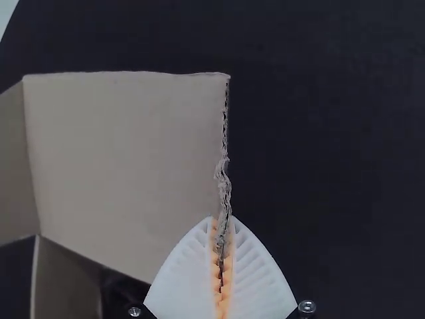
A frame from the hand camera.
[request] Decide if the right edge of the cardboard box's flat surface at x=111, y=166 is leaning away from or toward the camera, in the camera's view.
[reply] toward
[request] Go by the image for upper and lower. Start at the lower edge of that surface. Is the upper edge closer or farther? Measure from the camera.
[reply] closer
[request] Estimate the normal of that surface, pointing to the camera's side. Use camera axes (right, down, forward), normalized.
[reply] x=-0.43, y=0.23, z=-0.87
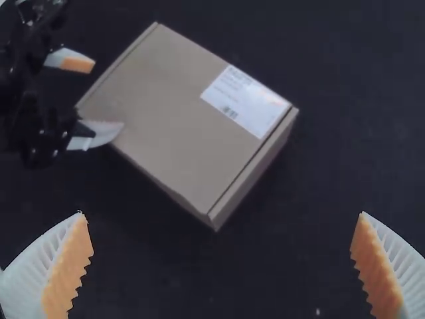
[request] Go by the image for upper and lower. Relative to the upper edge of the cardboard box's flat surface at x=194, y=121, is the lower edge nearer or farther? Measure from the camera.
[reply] nearer
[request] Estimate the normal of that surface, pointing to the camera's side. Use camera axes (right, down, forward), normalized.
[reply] x=-0.06, y=-0.32, z=-0.95
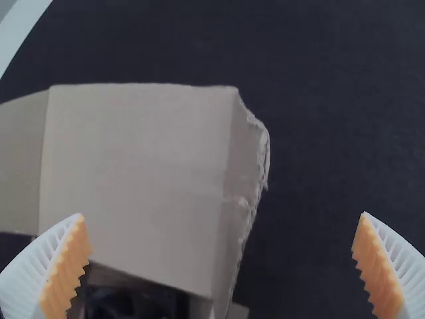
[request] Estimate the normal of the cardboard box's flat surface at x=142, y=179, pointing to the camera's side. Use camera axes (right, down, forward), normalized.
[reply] x=-0.34, y=-0.04, z=-0.94
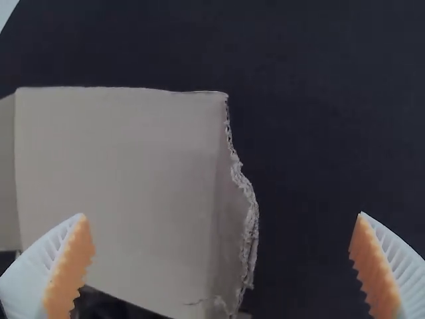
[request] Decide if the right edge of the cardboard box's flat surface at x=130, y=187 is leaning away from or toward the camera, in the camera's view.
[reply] toward
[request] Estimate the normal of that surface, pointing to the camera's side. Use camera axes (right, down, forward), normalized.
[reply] x=-0.37, y=0.12, z=-0.92
